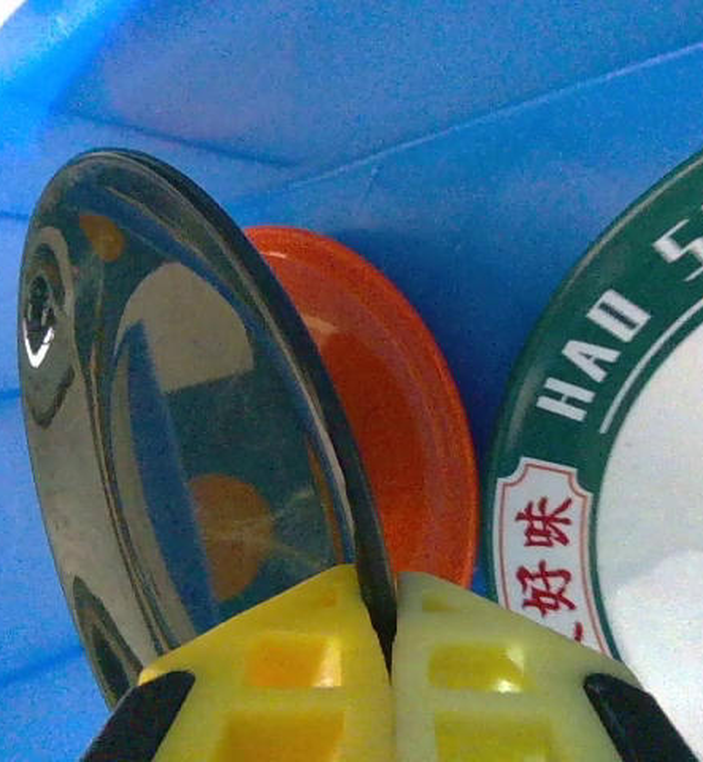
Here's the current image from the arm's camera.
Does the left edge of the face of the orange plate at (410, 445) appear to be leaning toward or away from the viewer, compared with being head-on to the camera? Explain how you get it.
Normal (right, down, forward): x=-0.68, y=0.10, z=-0.73
Result: Away from the viewer.
